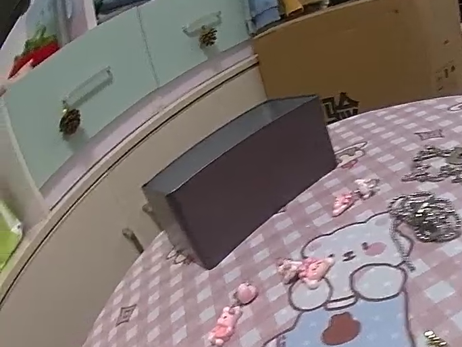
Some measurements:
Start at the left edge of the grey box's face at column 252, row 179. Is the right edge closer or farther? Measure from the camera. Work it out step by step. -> Normal (right, down, forward): [0.43, 0.06, -0.90]
Result: farther
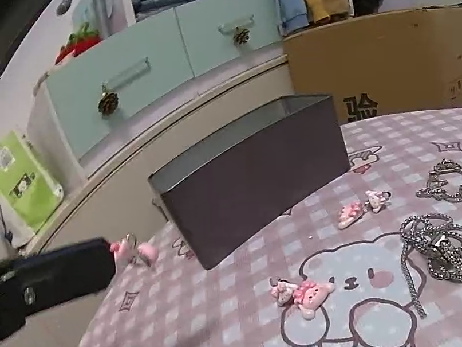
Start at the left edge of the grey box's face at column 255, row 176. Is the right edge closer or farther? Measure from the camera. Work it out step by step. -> Normal (right, down, forward): [0.35, 0.13, -0.93]
Result: farther
